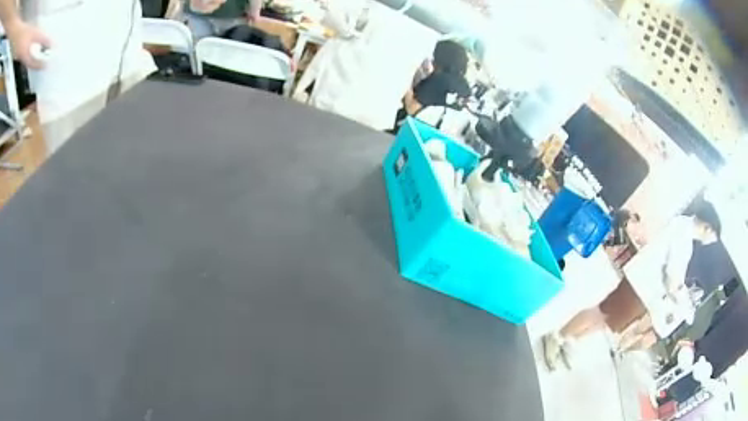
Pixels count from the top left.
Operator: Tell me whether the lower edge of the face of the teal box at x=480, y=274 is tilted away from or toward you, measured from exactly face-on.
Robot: Away.
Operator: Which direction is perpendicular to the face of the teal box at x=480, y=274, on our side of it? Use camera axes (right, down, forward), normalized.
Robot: (0.07, 0.61, -0.79)
